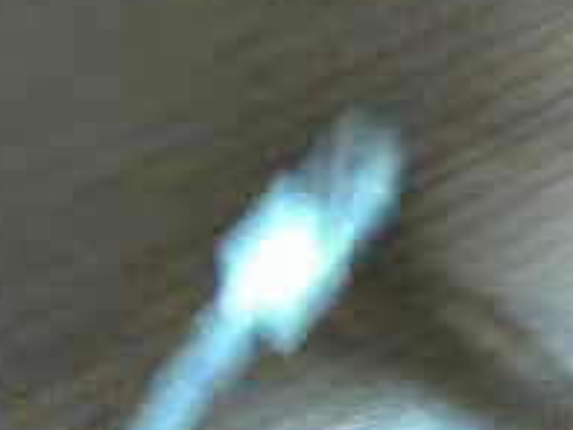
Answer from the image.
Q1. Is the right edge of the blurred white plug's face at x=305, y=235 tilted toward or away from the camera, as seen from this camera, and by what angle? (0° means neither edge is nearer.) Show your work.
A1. Normal (right, down, forward): (-0.04, 0.02, -1.00)
Result: 1 deg toward.

